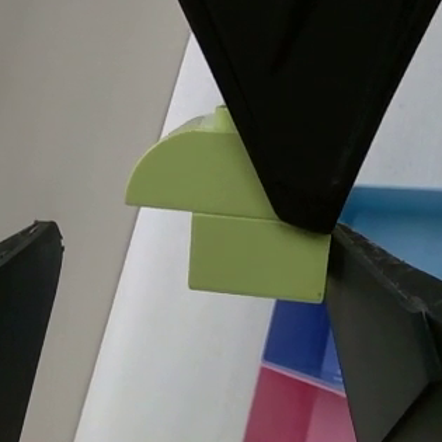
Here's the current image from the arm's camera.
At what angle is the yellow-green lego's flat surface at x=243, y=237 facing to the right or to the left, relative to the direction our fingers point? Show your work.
Normal (right, down, forward): x=-0.06, y=0.26, z=-0.96
Fingers: x=-0.02, y=-0.83, z=0.56
Result: 6° left

